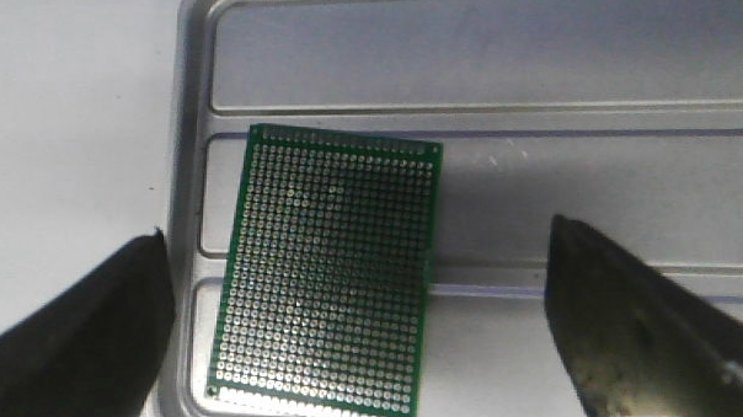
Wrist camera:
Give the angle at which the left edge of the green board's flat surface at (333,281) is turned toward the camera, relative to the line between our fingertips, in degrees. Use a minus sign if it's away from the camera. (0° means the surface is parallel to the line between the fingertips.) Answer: -9
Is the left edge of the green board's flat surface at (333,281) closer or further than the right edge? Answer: further
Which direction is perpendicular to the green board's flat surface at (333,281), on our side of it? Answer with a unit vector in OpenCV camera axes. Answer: (-0.14, -0.05, -0.99)
